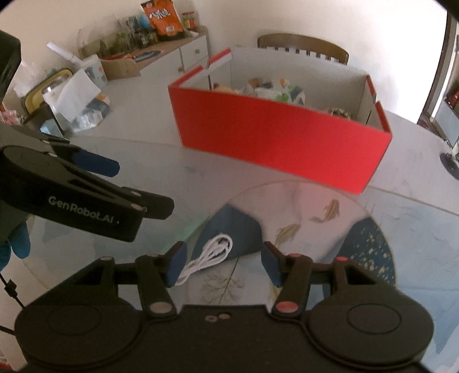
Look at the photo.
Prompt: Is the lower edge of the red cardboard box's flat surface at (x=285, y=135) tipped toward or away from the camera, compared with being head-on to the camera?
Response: Away from the camera.

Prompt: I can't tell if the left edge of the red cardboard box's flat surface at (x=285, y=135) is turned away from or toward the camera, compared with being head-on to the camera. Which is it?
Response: Away from the camera.

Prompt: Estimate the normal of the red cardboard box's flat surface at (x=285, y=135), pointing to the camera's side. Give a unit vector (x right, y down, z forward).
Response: x=-0.39, y=0.76, z=-0.52

